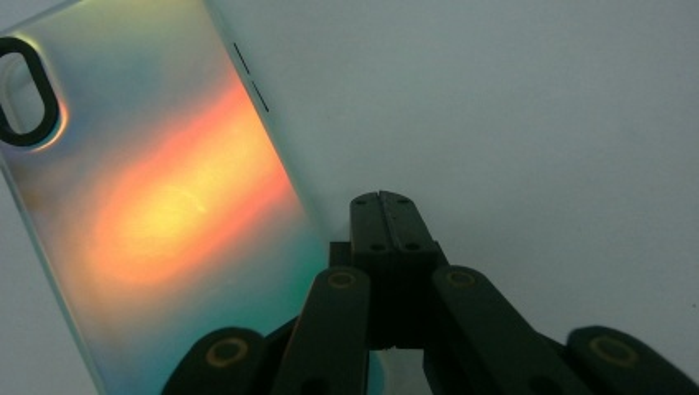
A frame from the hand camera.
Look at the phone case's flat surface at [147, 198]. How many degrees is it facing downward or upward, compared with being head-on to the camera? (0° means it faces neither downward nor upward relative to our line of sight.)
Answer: Upward by 4 deg
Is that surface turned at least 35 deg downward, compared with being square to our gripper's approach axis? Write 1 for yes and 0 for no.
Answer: 0
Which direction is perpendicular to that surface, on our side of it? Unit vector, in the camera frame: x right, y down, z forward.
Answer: [0.05, -0.07, -1.00]
